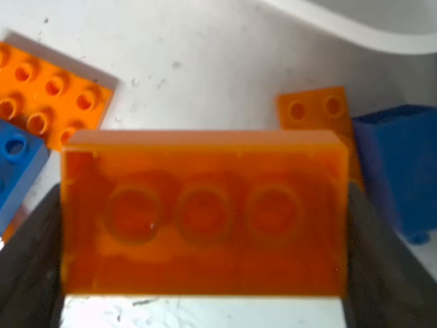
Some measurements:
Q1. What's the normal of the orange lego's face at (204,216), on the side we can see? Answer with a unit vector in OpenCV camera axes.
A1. (0.03, 0.38, -0.93)

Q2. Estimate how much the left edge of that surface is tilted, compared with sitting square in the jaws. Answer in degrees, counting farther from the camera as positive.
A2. 1

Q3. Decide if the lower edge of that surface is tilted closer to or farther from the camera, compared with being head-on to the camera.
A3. farther

